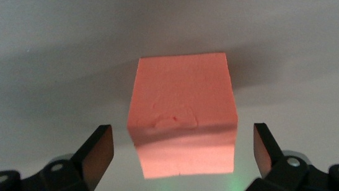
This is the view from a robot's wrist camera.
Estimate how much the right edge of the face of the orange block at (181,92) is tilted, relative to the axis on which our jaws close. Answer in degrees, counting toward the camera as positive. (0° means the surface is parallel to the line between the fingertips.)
2
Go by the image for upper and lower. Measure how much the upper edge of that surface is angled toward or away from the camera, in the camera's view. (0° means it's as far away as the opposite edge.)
Away from the camera by 38°.
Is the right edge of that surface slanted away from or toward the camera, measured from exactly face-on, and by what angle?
Toward the camera by 7°.
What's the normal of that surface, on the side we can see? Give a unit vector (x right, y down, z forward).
x=-0.14, y=-0.61, z=-0.78
